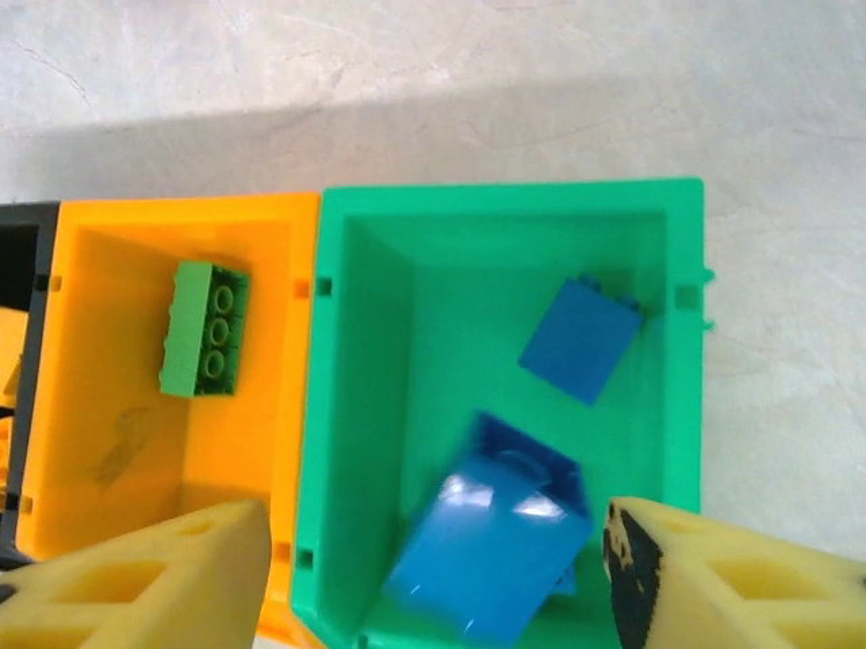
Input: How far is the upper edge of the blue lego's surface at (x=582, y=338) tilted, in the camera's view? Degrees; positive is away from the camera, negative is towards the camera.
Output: 3
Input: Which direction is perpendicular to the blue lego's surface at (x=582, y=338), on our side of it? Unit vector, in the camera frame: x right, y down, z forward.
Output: [-0.28, -0.08, -0.96]
